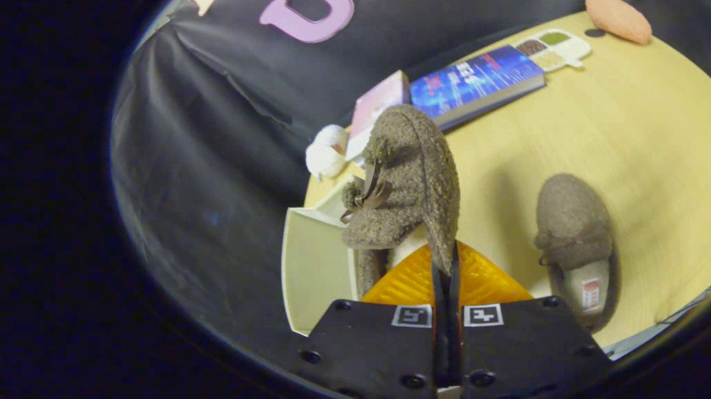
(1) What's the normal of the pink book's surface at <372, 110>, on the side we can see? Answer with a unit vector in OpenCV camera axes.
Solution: [-0.75, -0.34, -0.56]
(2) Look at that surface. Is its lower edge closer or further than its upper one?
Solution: closer
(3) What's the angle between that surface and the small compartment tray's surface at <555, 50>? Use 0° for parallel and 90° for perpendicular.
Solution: 1°
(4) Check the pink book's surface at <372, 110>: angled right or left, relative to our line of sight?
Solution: left
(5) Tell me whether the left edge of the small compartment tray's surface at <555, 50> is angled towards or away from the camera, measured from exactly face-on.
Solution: away
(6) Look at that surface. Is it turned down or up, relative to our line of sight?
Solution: up
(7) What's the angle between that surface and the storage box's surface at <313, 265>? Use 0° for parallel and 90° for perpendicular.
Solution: 90°
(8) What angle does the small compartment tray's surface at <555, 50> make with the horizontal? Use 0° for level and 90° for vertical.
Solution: 2°
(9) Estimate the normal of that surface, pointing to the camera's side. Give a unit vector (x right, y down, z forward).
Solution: [-0.76, -0.34, -0.55]
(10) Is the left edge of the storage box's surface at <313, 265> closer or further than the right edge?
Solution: closer
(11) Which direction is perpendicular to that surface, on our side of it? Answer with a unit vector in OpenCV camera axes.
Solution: [0.64, -0.27, -0.72]
